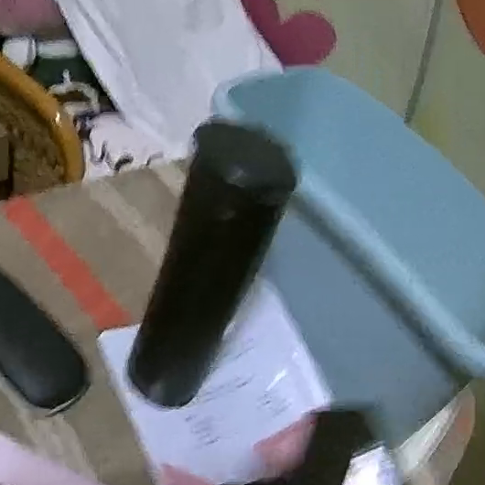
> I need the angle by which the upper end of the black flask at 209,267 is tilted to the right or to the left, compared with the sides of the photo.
21 deg right
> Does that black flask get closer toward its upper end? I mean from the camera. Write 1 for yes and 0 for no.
1
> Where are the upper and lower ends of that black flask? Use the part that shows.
253,128 and 149,400
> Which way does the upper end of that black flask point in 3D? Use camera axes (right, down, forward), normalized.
[0.34, -0.75, -0.57]
